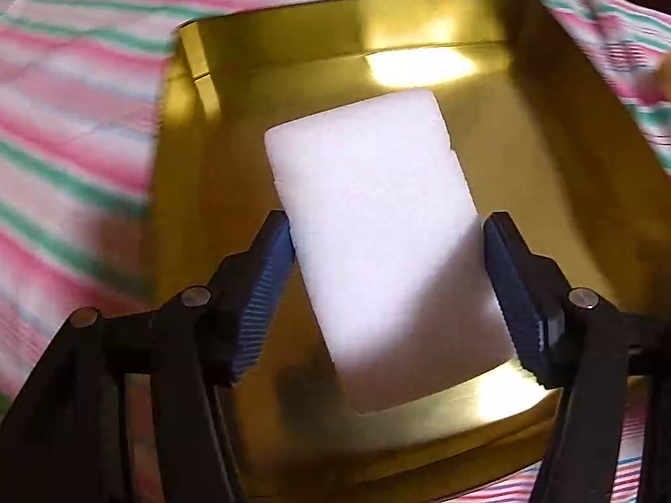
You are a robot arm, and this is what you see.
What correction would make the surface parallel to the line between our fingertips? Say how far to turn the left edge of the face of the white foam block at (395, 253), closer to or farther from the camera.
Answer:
Turn it 4 degrees farther from the camera.
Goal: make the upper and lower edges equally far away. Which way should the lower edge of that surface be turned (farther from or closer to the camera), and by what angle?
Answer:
Turn it 3 degrees closer to the camera.
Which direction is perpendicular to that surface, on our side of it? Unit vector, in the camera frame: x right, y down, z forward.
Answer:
[-0.04, 0.05, -1.00]
